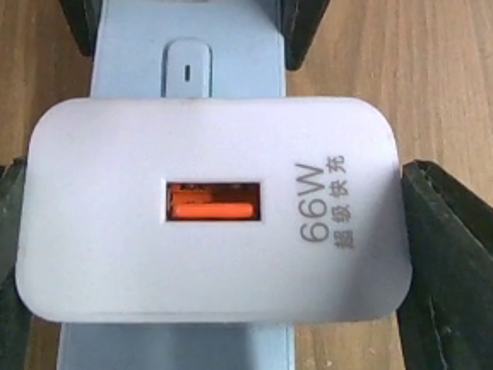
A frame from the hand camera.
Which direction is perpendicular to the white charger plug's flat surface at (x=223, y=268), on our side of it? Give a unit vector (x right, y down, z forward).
x=0.07, y=-0.10, z=-0.99
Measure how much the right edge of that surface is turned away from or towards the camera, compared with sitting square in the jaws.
away by 2°
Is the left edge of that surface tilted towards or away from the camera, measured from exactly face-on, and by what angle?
towards by 2°
